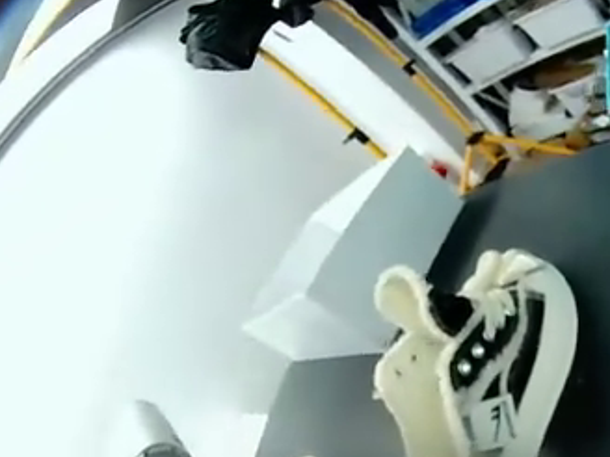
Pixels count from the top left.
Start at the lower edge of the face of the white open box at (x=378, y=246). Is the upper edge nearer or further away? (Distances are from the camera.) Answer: further away
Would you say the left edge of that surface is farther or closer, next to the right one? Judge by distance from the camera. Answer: closer
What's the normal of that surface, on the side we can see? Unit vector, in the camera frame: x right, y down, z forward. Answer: [0.36, -0.29, -0.89]
